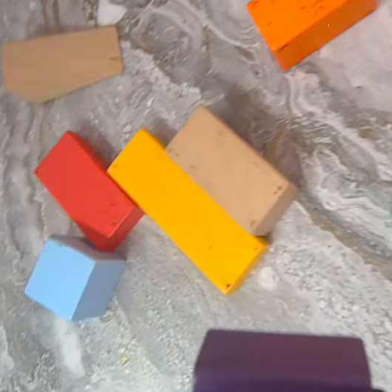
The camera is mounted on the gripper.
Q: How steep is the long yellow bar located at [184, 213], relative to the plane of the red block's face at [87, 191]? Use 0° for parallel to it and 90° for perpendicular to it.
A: 1°.
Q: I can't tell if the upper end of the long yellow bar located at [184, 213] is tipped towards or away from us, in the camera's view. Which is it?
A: Away.
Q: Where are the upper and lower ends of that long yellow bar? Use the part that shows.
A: [121, 149] and [246, 276]
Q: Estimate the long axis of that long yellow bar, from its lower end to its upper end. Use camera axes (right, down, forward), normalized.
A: (-0.69, -0.64, 0.35)
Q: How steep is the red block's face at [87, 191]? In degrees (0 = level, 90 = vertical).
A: 2°.
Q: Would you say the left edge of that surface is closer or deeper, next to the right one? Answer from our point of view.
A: Deeper.
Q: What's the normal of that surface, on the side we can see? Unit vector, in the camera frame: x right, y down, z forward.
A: (-0.39, -0.10, -0.92)
